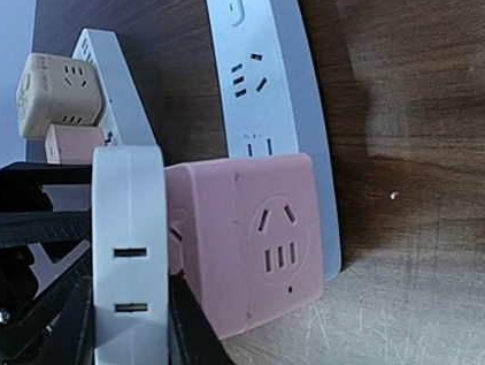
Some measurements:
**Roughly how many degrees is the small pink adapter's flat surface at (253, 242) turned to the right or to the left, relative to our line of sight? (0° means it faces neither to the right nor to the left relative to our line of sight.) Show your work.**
Normal (right, down, forward): [0.69, -0.10, -0.72]
Result: Right by 46°

